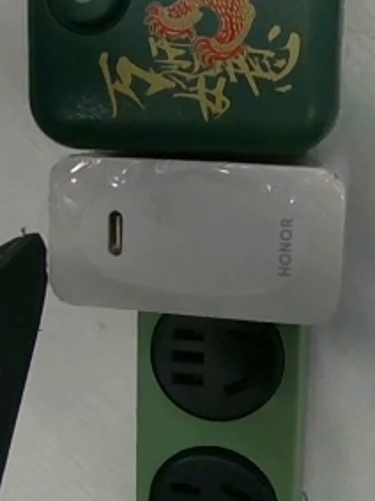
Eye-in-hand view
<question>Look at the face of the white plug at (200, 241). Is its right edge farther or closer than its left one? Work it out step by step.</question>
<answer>Normal (right, down, forward): (-0.24, 0.22, -0.94)
Result: closer</answer>
